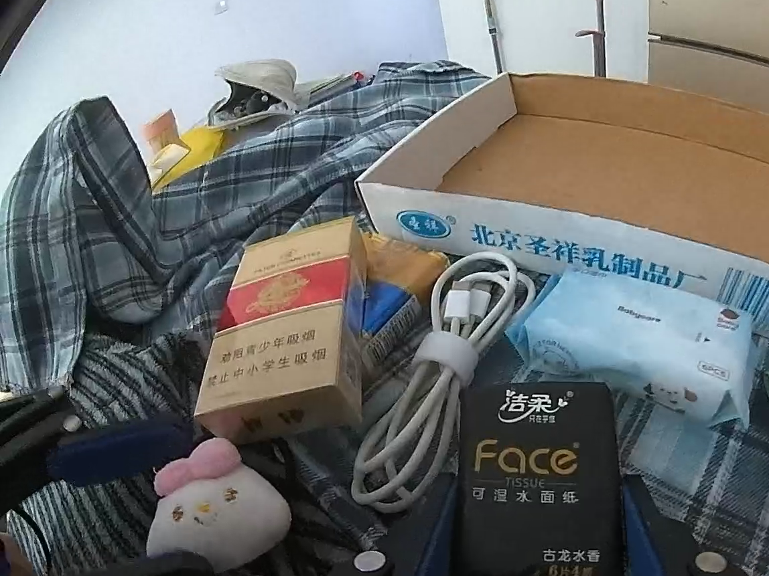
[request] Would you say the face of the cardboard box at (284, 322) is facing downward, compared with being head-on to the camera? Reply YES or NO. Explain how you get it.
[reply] Normal (right, down, forward): x=-0.26, y=-0.71, z=-0.65
Result: NO
